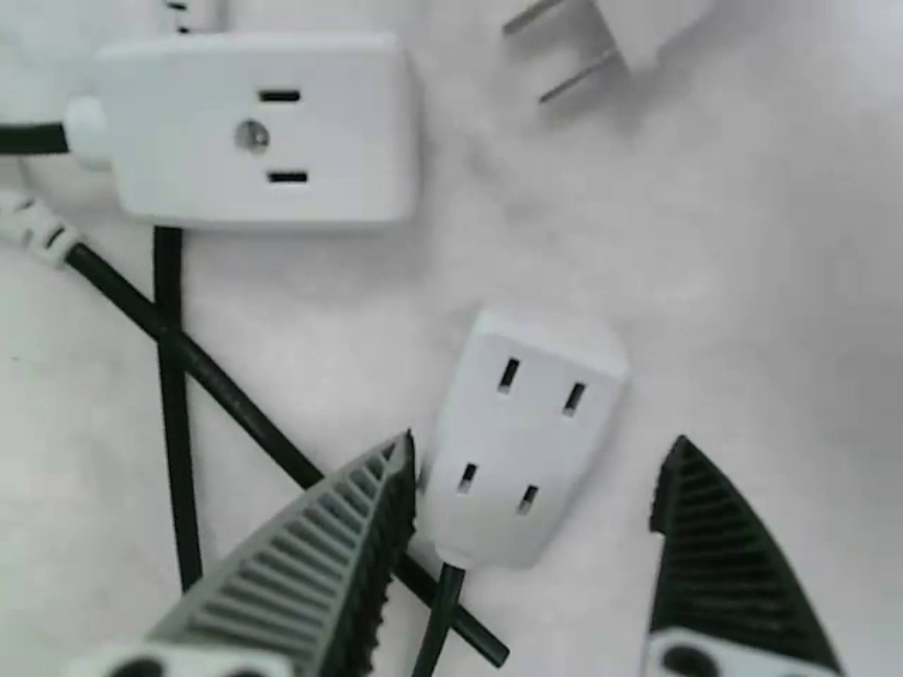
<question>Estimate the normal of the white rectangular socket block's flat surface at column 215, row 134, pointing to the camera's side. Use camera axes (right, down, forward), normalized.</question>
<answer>[-0.01, 0.39, -0.92]</answer>
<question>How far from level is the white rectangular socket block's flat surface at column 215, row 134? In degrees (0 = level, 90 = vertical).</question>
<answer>2°.</answer>
